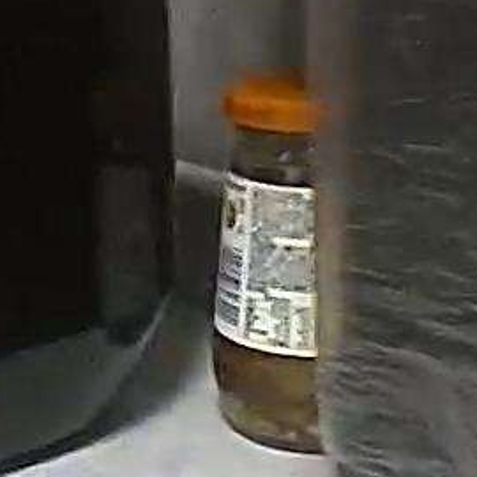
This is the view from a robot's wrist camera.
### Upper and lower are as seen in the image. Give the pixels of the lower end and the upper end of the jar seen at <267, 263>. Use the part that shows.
<265, 450> and <271, 76>

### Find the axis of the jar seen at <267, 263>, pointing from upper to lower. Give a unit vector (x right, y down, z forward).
x=-0.01, y=0.98, z=0.19

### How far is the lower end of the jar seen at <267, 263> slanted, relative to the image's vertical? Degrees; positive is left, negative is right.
1

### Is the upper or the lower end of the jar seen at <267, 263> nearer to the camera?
The upper end

